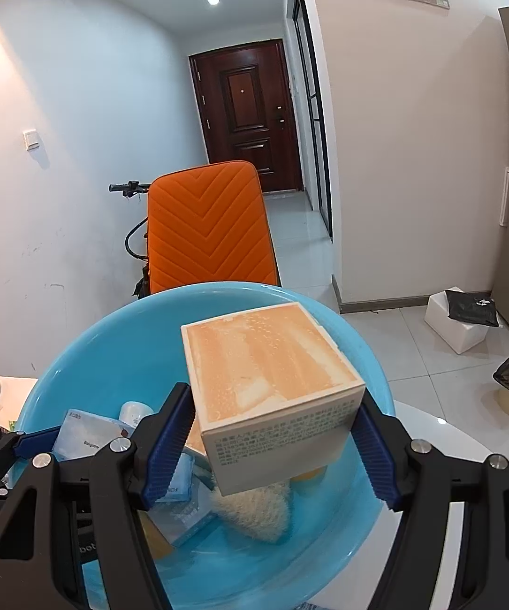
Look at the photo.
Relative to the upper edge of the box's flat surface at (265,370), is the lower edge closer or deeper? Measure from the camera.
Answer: closer
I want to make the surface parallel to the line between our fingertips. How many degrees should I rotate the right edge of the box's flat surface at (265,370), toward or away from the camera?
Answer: turn it 1° away from the camera
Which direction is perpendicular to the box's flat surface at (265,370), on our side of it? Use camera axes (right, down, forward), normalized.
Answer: (-0.04, -0.83, -0.56)
